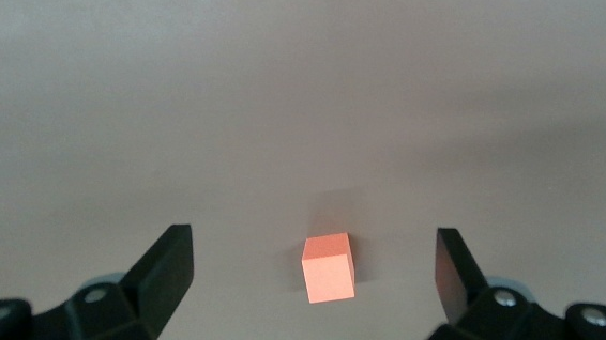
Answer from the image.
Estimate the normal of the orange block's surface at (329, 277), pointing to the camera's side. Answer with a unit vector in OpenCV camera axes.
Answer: x=-0.10, y=0.30, z=-0.95
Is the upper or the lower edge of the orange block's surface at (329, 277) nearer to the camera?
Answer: upper
